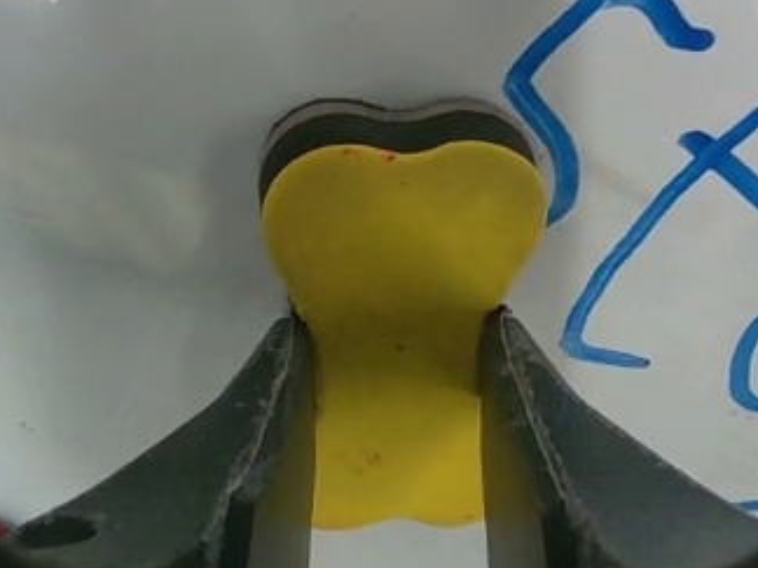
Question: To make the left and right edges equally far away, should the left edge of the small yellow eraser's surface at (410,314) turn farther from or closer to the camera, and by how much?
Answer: Turn it farther from the camera by 6 degrees.

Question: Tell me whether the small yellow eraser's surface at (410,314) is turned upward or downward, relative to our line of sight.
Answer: Downward.

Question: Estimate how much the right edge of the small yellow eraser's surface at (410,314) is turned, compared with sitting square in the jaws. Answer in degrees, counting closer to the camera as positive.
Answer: -5

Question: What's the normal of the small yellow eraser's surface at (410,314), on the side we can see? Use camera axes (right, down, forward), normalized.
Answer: x=0.06, y=0.49, z=-0.87

